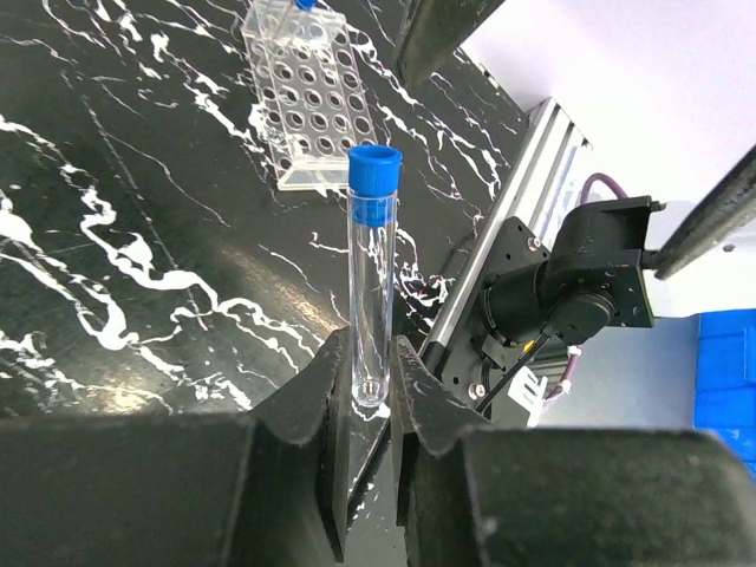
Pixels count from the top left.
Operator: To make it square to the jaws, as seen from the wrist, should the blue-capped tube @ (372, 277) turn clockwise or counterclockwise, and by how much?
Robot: 0°
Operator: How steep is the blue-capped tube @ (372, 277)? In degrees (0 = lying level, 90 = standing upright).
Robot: 45°
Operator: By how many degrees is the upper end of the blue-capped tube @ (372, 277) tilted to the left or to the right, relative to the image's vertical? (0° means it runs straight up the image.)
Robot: To the right by 1°
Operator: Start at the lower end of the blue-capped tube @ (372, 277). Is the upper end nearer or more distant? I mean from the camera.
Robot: Nearer
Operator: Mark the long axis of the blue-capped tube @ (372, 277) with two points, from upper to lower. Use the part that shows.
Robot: (374, 146) and (371, 406)
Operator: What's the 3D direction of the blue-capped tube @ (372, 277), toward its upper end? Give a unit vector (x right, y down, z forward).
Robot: (0.02, -0.79, -0.61)
